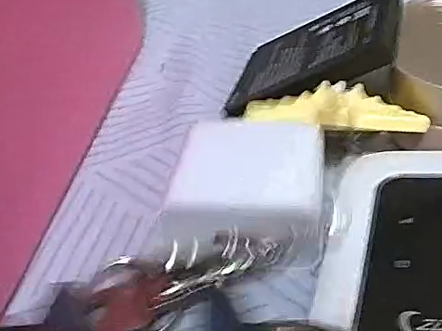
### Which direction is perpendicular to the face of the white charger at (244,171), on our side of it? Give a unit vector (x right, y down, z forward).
(-0.24, -0.84, -0.49)

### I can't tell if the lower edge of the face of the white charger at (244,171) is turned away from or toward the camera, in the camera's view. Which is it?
Toward the camera

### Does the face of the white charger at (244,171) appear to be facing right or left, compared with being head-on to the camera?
Left

